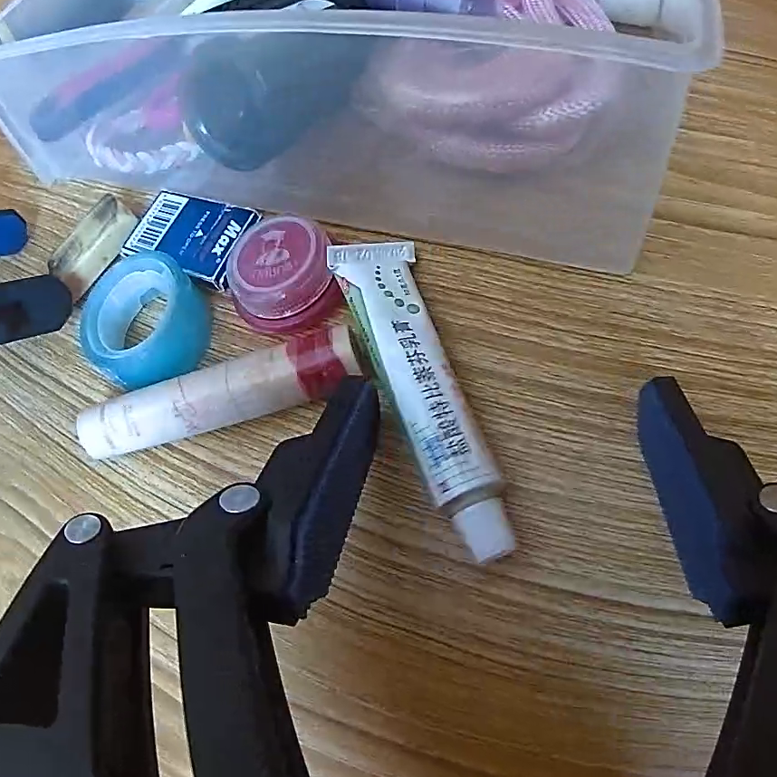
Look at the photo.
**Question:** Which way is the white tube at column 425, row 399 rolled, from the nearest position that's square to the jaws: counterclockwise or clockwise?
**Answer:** Counterclockwise.

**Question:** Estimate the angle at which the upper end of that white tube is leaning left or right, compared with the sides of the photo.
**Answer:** 23° left.

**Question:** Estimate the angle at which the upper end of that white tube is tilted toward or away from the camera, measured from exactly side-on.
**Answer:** 21° away.

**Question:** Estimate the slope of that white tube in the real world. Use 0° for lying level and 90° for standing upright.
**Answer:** 4°.

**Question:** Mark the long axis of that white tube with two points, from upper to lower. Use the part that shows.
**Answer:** column 362, row 234 and column 497, row 558

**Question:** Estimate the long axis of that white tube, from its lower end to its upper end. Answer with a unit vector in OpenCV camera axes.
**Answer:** (-0.32, -0.87, 0.37)

